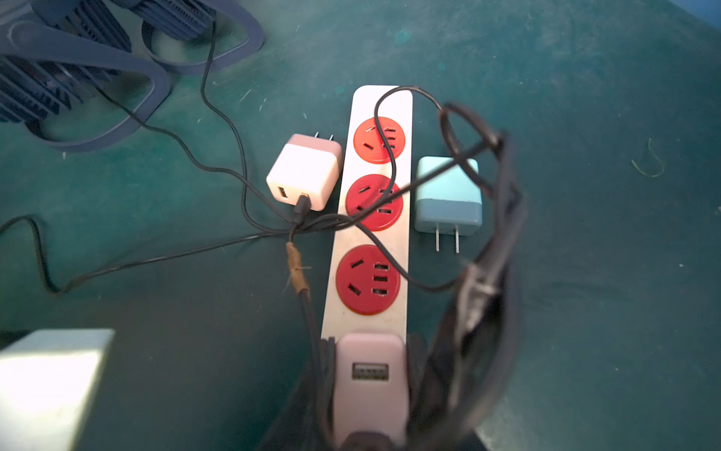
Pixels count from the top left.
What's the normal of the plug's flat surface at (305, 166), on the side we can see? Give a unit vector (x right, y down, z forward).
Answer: (-0.05, -0.35, -0.94)
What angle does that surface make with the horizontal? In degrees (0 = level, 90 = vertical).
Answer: 1°
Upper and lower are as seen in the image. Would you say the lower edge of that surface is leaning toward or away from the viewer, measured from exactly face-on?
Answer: Toward
